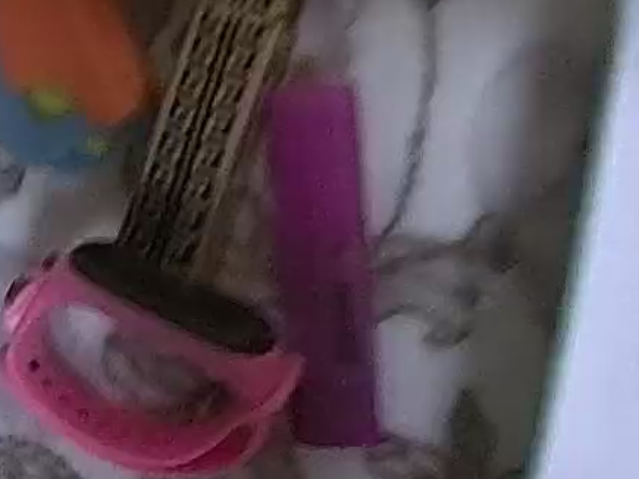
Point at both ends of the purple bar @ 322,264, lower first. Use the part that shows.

339,450 and 307,76

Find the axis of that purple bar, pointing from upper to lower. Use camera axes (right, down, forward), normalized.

[0.08, 1.00, 0.00]

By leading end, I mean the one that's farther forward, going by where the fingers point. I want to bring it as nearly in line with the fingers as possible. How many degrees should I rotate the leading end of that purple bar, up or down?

turn it down by 54°

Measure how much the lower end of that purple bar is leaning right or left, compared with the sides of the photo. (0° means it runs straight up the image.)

right by 5°

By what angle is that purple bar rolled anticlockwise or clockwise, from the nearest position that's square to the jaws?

anticlockwise by 6°

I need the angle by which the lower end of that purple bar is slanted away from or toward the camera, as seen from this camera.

away from the camera by 1°

